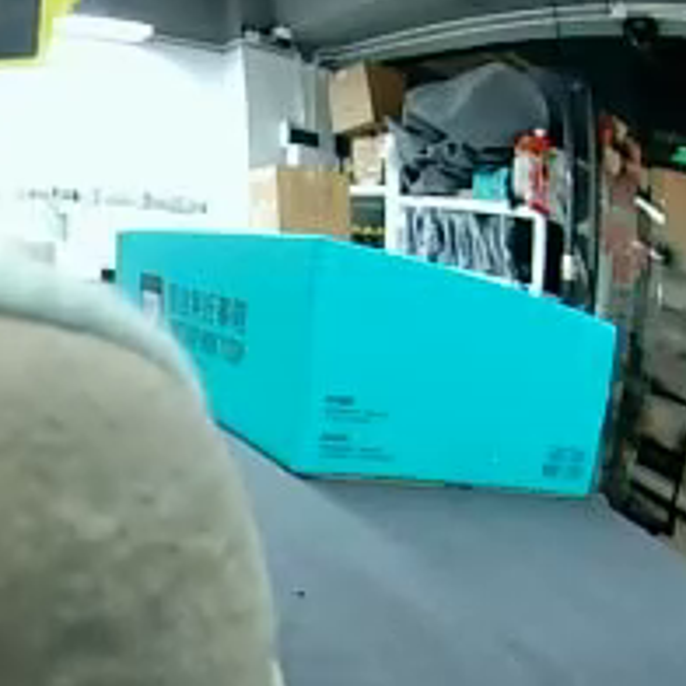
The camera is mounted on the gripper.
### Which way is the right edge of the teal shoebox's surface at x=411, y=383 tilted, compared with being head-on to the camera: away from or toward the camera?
Away from the camera.

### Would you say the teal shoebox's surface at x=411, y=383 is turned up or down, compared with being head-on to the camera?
Down.

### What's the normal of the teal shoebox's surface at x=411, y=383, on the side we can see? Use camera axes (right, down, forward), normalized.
x=0.55, y=0.17, z=-0.82

